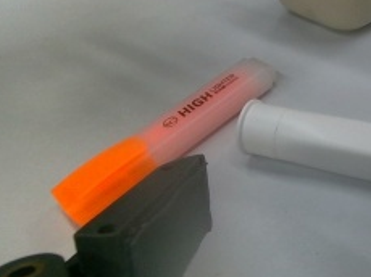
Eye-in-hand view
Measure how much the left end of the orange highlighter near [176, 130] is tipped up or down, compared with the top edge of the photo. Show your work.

Ends: left [62, 210]; right [270, 65]
Result: 35° down

